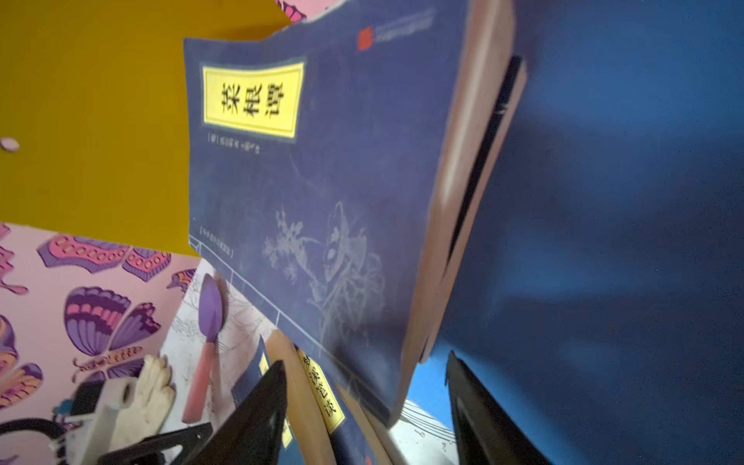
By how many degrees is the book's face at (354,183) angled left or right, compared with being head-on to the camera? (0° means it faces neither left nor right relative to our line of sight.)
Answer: 43 degrees left
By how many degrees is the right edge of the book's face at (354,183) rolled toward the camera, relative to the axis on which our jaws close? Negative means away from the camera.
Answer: 41
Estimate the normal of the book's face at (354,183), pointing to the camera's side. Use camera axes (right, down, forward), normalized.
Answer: [-0.63, 0.08, -0.77]
